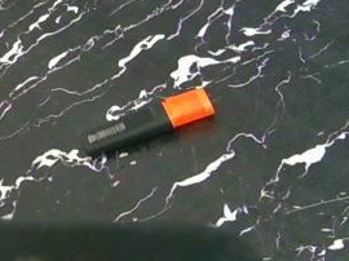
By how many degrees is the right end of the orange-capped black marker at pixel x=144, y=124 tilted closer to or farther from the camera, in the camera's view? 1° farther
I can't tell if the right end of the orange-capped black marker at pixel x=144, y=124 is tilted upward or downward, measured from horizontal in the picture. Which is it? up
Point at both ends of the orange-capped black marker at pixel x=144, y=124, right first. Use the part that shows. x=209, y=98 and x=83, y=149
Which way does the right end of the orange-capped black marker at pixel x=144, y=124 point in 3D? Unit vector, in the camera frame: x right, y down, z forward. (0.91, -0.41, 0.05)
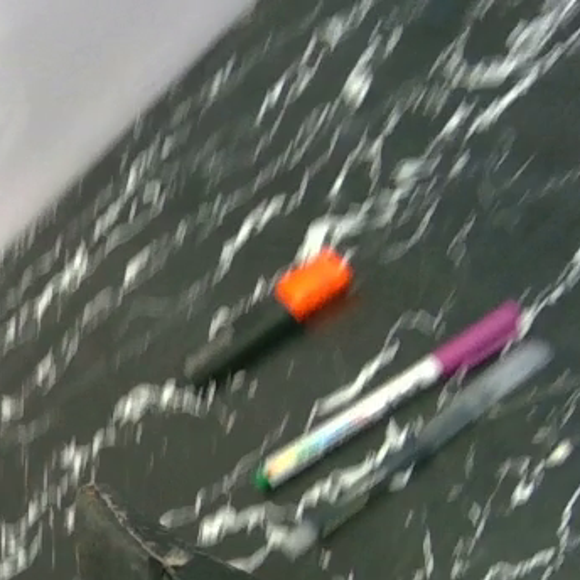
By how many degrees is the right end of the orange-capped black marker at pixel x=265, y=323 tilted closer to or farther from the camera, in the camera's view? 1° farther
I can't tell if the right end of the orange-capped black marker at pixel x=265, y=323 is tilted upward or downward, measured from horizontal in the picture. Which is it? up
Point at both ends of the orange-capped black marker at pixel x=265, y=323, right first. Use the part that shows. x=346, y=262 and x=190, y=379
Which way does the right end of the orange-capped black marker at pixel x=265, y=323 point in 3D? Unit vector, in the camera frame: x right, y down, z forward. (0.78, -0.63, 0.06)
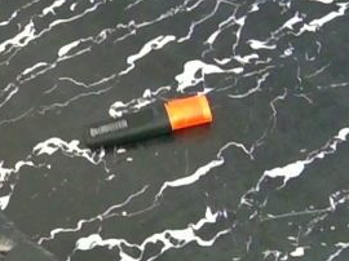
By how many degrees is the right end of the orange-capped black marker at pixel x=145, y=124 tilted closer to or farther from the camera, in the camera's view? 0°
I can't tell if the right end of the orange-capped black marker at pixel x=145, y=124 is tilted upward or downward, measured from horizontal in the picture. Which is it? up
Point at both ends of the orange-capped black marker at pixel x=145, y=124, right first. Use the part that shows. x=209, y=106 and x=84, y=140
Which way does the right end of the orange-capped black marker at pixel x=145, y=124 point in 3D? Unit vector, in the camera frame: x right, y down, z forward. (0.96, -0.27, 0.05)
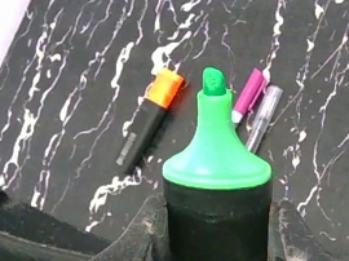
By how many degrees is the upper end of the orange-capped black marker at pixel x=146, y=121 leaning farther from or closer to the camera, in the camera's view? 5° closer
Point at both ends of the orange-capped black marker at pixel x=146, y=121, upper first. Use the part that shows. x=172, y=71 and x=120, y=172
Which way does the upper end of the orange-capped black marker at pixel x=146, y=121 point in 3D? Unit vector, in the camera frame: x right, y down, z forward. (0.46, -0.89, -0.07)
